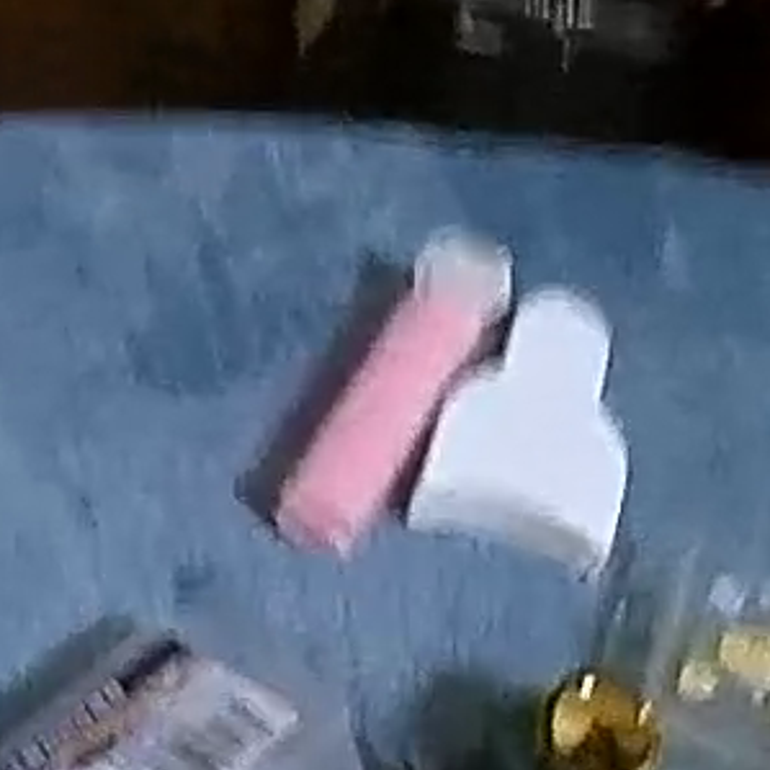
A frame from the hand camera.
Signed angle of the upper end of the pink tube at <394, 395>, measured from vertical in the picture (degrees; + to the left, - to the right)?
-32

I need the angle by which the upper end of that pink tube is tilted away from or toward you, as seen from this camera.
away by 36°

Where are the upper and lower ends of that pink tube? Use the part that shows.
<490, 243> and <298, 547>

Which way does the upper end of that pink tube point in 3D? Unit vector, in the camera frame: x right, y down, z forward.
(0.44, -0.68, 0.59)

